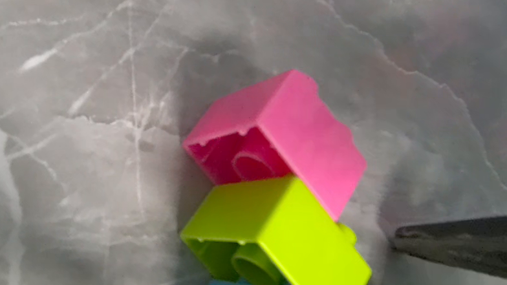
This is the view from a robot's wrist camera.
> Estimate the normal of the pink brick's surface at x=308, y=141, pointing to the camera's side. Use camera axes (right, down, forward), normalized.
(0.62, -0.24, -0.75)
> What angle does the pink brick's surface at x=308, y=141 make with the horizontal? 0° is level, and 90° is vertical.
5 degrees
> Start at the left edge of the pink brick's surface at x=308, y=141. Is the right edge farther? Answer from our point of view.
Yes
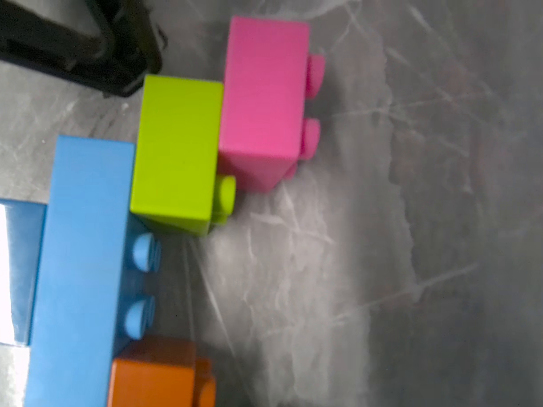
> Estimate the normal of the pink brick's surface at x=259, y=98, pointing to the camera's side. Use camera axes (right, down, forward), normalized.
(0.24, -0.23, -0.94)
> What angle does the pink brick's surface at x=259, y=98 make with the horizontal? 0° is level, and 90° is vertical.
2 degrees
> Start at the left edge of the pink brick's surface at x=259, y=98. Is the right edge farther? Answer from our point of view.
Yes
